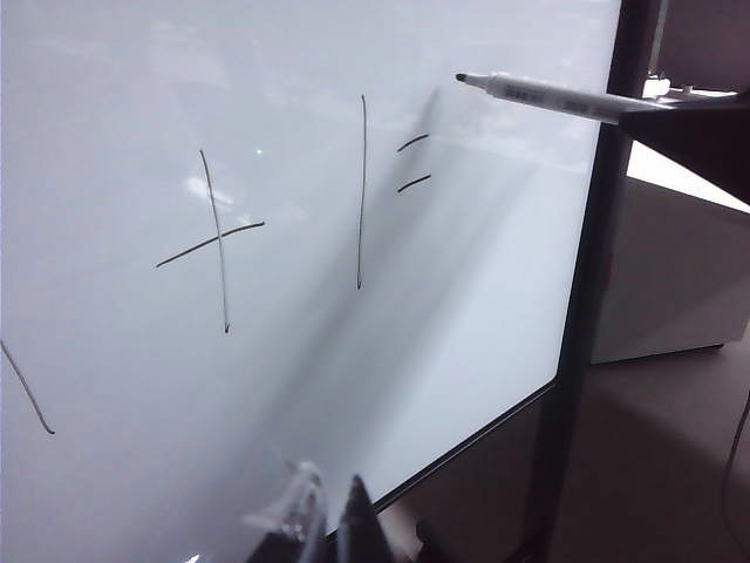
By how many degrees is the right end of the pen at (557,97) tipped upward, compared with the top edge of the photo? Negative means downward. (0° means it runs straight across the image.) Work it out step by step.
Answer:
Ends: right (668,118); left (455,78)
Result: -11
